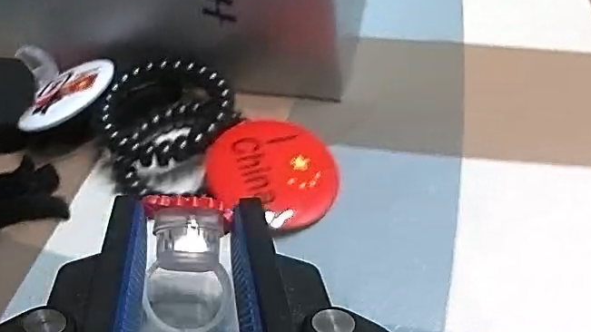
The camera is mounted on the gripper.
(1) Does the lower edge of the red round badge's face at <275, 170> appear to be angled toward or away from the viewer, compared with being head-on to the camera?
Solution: Toward.
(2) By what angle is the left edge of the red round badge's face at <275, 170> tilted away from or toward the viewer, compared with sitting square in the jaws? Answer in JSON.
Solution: {"direction": "toward", "degrees": 3}
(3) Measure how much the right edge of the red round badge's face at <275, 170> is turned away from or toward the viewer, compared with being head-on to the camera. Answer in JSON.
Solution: {"direction": "away", "degrees": 13}
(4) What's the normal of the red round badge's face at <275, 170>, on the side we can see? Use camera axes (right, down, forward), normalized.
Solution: (0.20, -0.59, -0.78)
